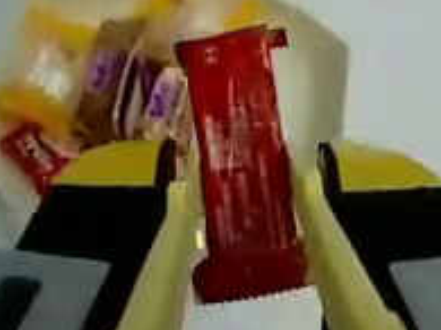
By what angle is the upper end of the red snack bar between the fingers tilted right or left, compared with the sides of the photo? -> left by 7°
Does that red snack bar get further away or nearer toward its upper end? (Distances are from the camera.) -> further away
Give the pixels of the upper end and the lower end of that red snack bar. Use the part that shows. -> (231,30) and (262,297)
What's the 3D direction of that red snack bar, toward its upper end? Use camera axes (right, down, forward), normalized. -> (-0.09, -0.99, 0.15)
